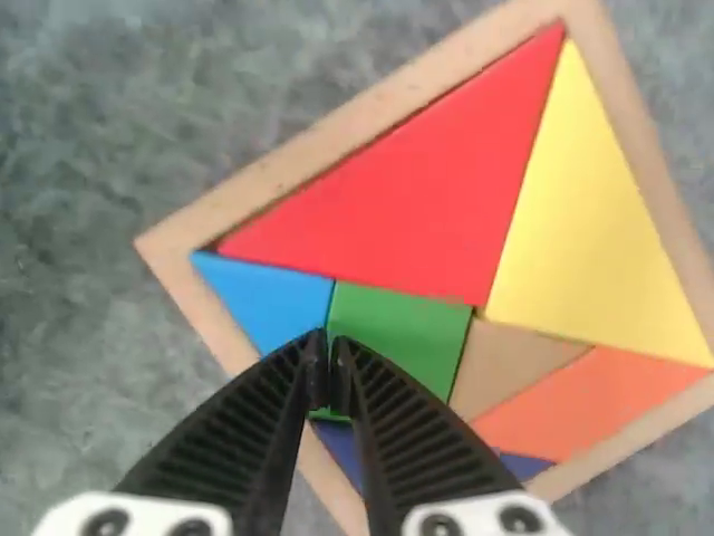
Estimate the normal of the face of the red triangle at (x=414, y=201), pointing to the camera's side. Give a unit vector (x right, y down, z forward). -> [0.09, 0.19, -0.98]
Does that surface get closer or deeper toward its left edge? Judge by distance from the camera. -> Closer
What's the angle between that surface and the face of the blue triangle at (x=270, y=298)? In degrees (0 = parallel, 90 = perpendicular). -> 1°
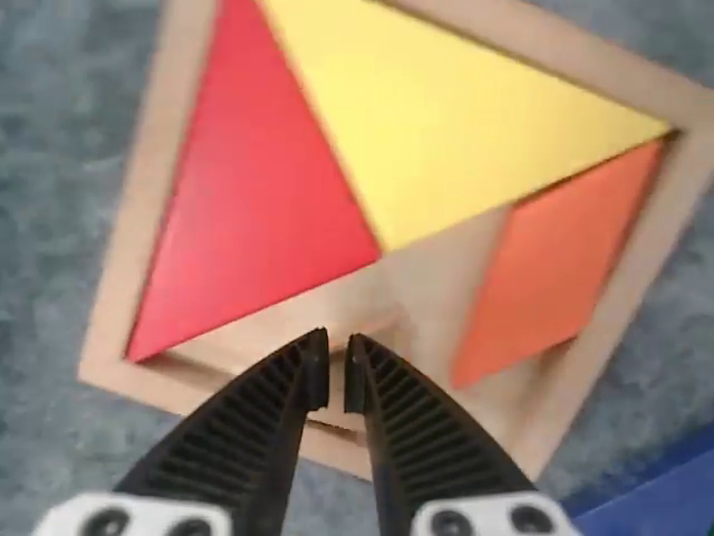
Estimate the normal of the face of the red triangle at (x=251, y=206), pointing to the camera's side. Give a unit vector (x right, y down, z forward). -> [-0.01, 0.24, -0.97]
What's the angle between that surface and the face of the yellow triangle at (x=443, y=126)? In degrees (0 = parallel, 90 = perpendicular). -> 2°
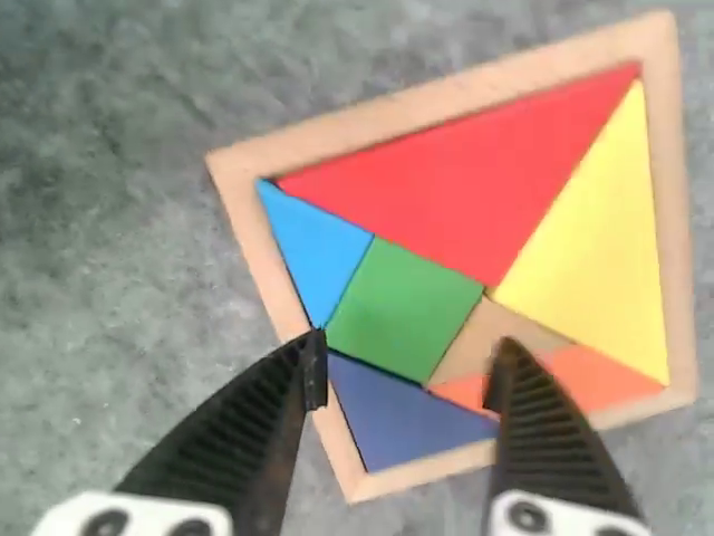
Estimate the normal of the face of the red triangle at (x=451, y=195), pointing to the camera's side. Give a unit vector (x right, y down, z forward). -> [0.09, 0.31, -0.95]
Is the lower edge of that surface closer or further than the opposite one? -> Further
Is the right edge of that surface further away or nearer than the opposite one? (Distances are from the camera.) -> Further away
